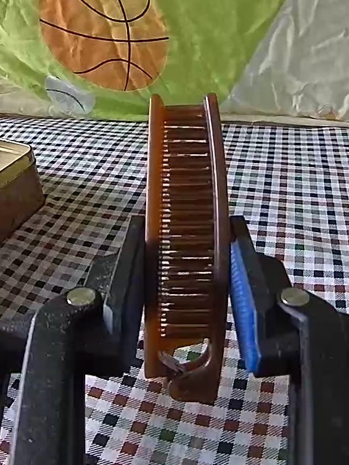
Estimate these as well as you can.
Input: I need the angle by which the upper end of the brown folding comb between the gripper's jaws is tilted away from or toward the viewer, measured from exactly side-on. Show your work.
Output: Ends: upper (187, 94); lower (186, 403)
Axis, lower to upper (right, down, forward): [0.01, -1.00, 0.06]
Result: away by 1°
